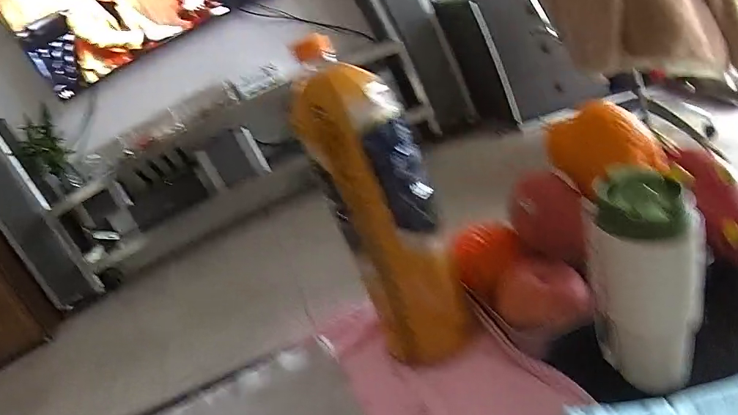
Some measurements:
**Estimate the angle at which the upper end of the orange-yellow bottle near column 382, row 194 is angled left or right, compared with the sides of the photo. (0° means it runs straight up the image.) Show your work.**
Ends: upper column 314, row 33; lower column 432, row 363
Result: left by 20°

